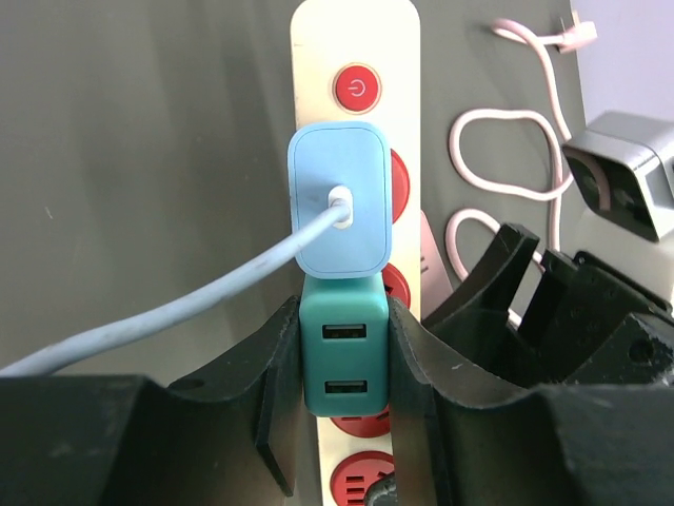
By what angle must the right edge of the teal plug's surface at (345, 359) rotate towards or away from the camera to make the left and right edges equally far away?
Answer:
turn it towards the camera by 3 degrees
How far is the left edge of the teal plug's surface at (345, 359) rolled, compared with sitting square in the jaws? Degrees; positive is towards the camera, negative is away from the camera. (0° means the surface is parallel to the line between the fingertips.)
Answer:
3
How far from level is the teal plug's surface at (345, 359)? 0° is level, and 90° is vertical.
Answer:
40 degrees
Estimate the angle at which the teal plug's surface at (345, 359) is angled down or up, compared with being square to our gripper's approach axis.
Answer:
up by 37 degrees
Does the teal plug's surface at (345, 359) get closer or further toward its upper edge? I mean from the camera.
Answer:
closer
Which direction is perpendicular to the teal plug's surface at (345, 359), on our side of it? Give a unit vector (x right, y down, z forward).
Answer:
(0.03, 0.23, -0.97)
